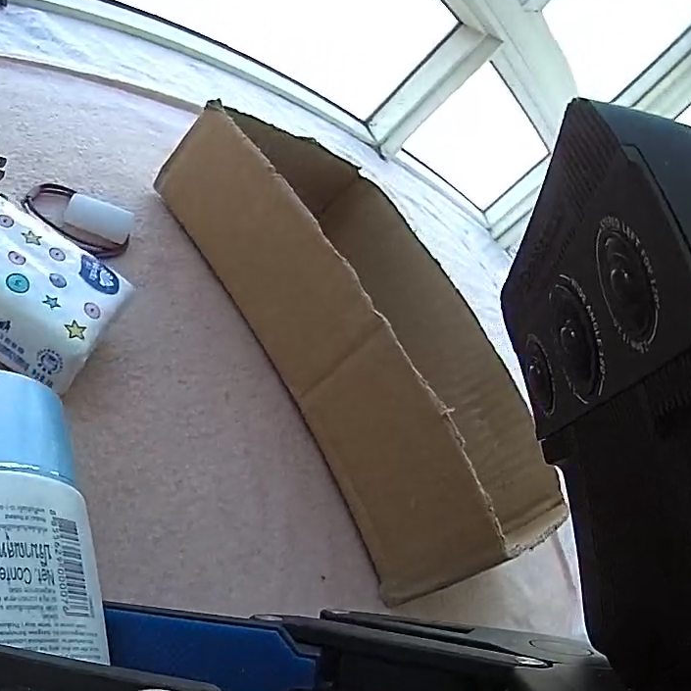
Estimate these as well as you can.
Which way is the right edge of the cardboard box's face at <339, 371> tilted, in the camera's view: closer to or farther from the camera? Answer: Closer to the camera
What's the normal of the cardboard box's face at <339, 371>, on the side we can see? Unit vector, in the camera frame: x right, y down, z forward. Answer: [-0.54, 0.02, -0.84]
